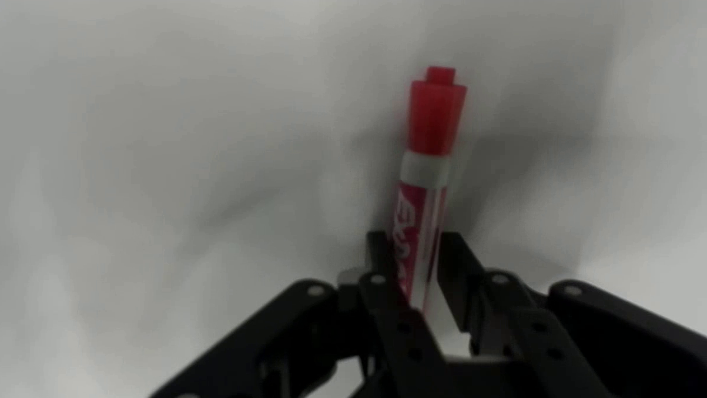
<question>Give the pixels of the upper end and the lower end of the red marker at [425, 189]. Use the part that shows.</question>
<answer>[444, 67] and [406, 306]</answer>
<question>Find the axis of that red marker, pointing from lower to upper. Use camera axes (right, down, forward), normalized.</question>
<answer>(0.10, -0.95, -0.31)</answer>
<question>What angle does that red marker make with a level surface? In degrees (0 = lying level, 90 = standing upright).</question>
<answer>2 deg</answer>
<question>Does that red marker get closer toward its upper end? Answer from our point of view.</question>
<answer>yes</answer>
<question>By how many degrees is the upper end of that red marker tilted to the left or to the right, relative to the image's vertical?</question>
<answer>right by 9 deg</answer>
